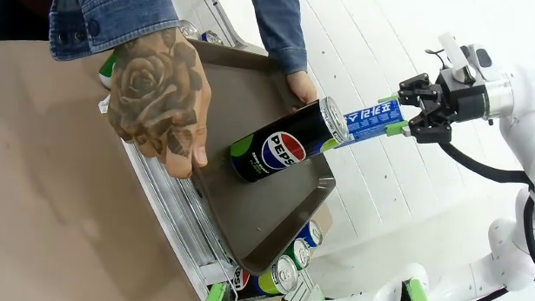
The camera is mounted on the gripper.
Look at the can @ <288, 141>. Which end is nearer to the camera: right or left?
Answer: the right end
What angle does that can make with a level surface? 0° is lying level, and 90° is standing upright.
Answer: 89°
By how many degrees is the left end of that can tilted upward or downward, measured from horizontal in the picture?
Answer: downward by 27°
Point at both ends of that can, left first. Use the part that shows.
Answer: <234, 169> and <342, 114>
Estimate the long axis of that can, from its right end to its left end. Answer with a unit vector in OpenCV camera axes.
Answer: x=-0.79, y=0.42, z=0.44
